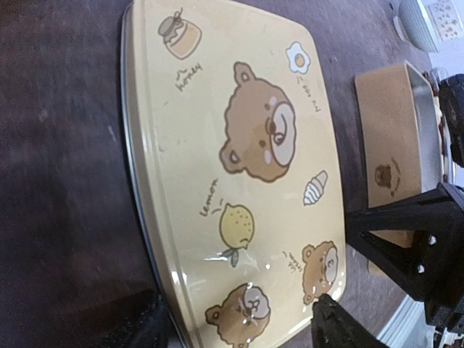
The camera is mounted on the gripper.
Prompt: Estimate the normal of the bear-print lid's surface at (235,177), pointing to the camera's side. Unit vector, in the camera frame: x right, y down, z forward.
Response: (0.54, -0.04, -0.84)

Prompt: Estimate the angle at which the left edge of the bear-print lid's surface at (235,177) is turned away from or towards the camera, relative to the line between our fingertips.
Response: towards by 35°

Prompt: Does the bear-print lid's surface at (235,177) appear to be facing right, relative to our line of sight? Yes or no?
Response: yes

